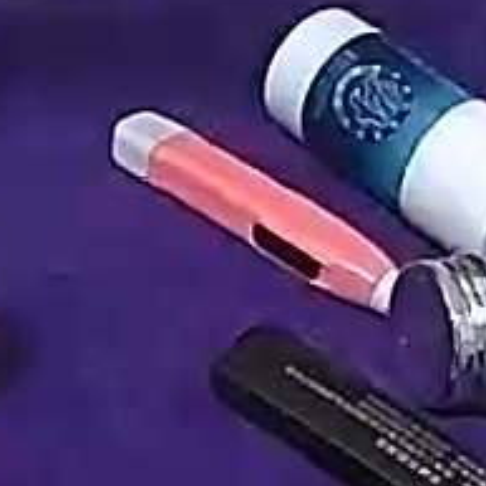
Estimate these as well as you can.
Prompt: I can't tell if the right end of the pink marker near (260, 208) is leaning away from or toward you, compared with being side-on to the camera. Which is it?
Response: toward

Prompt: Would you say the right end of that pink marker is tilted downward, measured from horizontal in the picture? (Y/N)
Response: Y

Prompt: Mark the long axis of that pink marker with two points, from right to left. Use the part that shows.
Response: (400, 295) and (116, 127)

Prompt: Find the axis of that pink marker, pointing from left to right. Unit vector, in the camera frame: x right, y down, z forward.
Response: (0.79, 0.47, -0.40)

